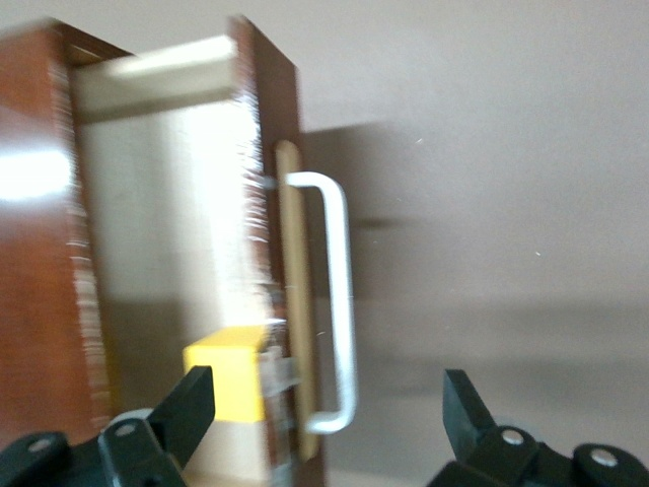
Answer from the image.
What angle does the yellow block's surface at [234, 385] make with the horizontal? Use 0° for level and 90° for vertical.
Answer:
1°
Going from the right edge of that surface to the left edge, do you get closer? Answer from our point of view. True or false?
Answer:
false
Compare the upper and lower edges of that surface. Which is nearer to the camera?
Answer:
upper
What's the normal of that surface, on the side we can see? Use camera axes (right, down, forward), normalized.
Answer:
x=-0.33, y=0.09, z=-0.94
